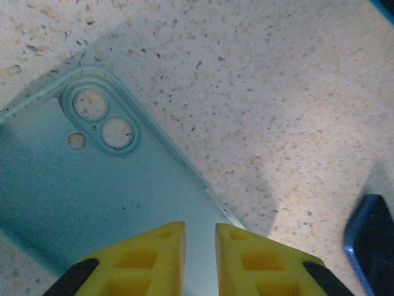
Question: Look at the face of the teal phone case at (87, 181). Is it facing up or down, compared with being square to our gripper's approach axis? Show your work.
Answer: Normal (right, down, forward): (0.50, -0.09, -0.86)
Fingers: (0.02, -0.46, 0.89)
Result: Up.

